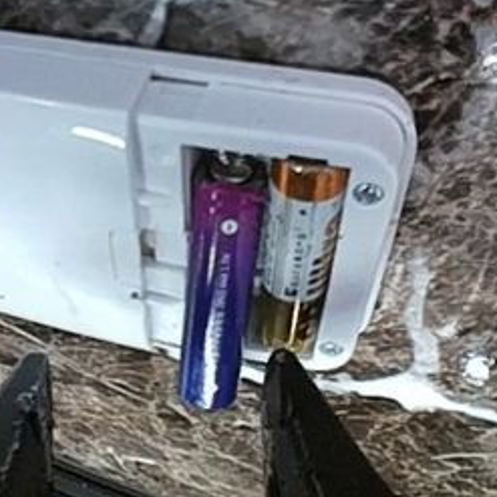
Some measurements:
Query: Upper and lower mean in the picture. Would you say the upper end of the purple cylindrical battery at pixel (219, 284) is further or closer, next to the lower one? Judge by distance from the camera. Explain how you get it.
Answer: Ends: upper (231, 159); lower (206, 409)
Axis, lower to upper (right, down, forward): (0.09, -0.81, -0.58)
Result: Closer
